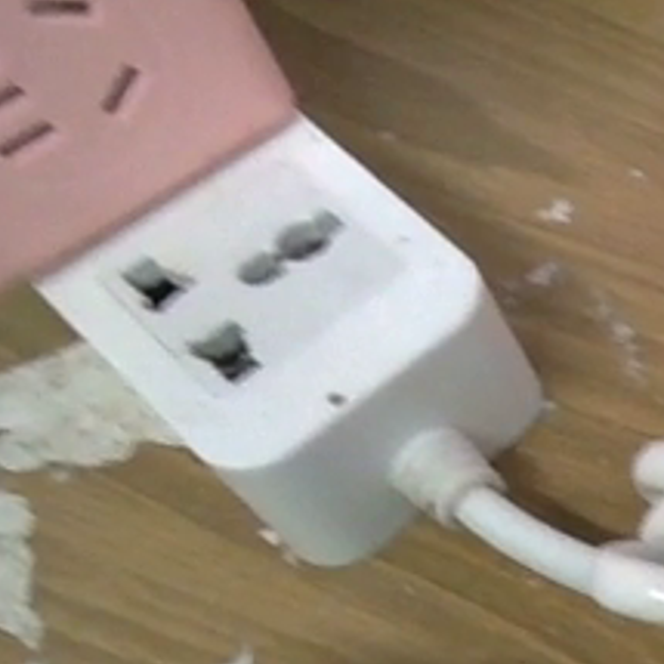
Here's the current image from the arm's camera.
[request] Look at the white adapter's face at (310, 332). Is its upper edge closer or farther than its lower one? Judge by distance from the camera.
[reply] farther
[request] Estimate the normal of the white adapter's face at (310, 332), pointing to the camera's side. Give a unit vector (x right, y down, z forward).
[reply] x=-0.37, y=-0.58, z=-0.73
